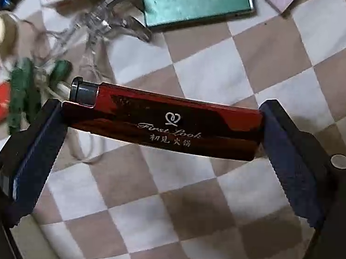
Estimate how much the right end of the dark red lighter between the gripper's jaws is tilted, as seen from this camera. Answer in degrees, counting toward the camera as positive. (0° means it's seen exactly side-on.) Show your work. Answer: Ends: right (263, 139); left (63, 97)
Axis, left to right (right, down, forward): (0.98, 0.21, -0.01)
Result: 3
